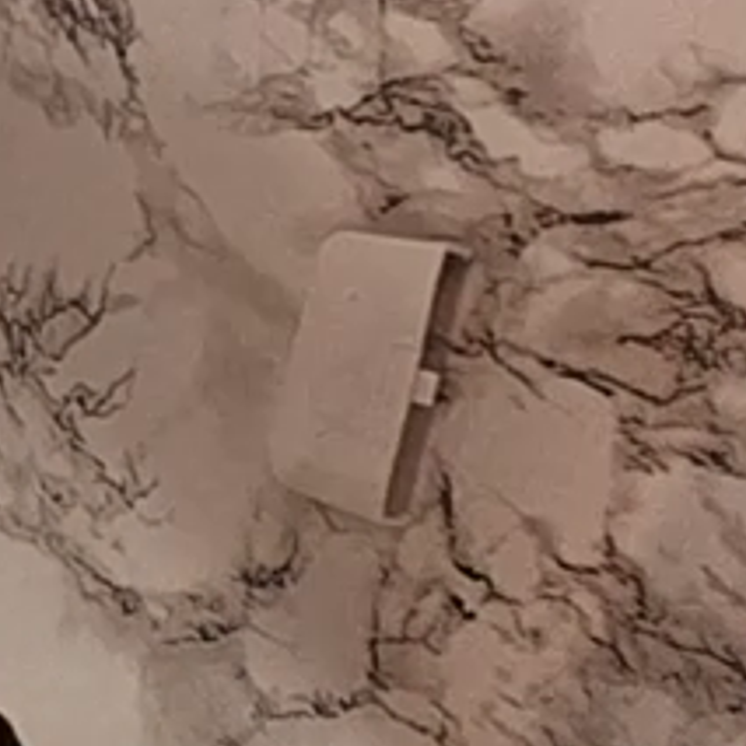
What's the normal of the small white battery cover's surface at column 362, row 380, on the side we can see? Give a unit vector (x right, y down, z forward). (-0.67, -0.12, -0.74)
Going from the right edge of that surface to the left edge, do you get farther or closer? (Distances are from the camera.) farther
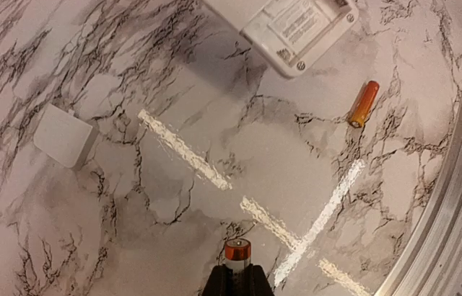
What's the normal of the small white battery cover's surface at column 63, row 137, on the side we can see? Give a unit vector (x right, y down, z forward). (0.02, -0.19, -0.98)
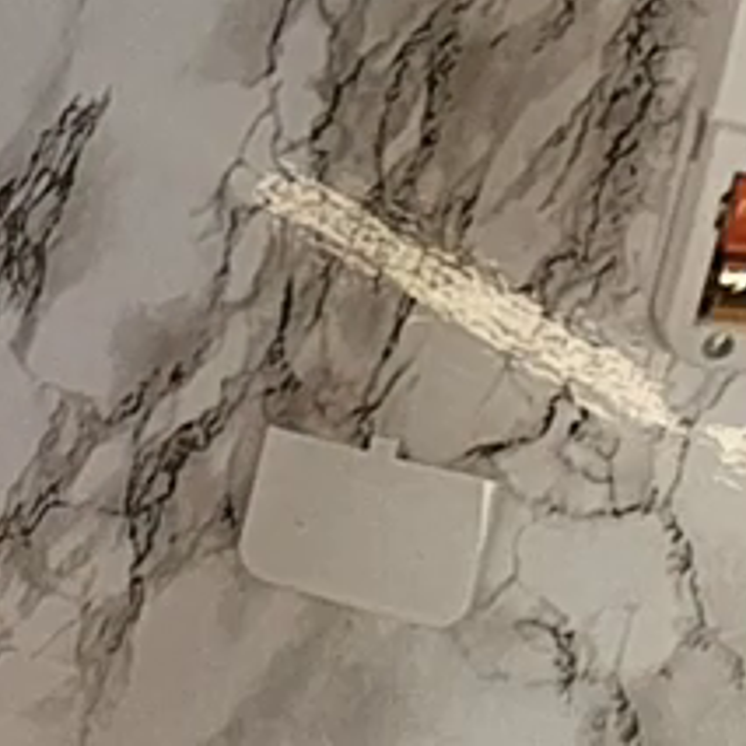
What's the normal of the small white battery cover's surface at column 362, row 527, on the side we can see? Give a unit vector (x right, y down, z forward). (-0.24, -0.07, -0.97)
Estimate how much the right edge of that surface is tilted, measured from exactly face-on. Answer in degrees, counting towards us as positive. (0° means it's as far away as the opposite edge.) 14
